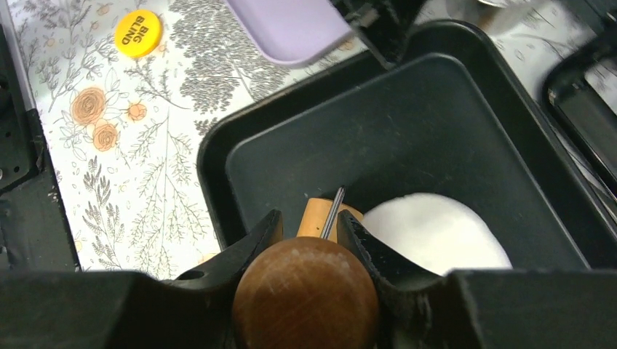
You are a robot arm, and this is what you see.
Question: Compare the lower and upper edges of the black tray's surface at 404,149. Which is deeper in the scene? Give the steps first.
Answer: Normal (right, down, forward): [-0.19, -0.20, -0.96]
Result: The upper edge.

